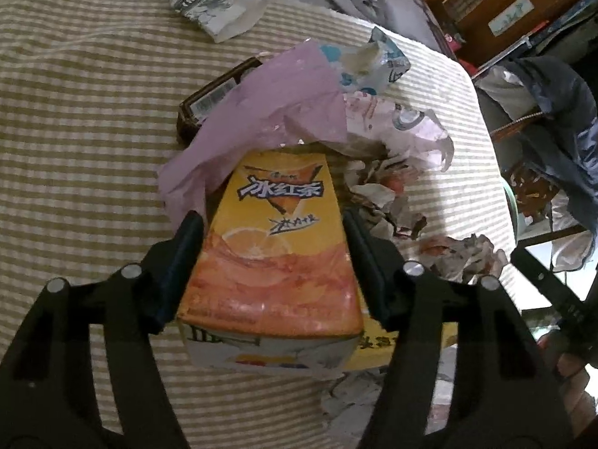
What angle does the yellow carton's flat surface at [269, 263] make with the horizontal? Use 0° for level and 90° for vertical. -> 45 deg
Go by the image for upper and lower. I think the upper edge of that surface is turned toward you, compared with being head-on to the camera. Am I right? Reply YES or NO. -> NO
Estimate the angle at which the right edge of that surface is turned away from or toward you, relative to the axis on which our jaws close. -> away by 3 deg
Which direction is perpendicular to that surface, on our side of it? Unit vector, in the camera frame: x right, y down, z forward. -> [0.11, -0.76, -0.64]
